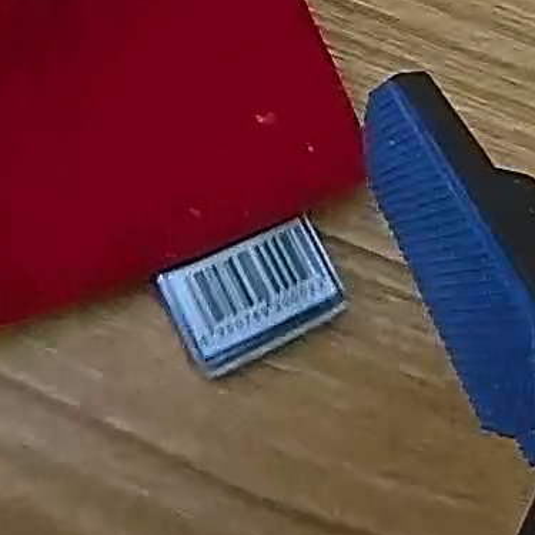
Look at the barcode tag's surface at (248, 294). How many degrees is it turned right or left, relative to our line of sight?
13° right

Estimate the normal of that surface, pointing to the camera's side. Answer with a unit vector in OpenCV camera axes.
(0.24, -0.14, -0.96)

